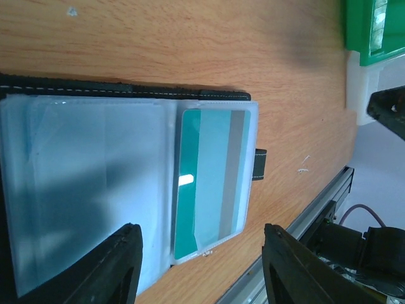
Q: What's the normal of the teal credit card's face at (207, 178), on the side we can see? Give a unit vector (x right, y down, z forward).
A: [0.69, 0.21, -0.69]
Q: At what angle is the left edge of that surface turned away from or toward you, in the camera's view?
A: toward by 47°
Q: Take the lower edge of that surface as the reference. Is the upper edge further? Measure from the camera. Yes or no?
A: no
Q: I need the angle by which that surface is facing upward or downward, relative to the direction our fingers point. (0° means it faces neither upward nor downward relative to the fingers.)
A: up by 10°
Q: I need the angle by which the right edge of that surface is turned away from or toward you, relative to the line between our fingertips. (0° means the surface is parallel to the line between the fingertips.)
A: away by 44°
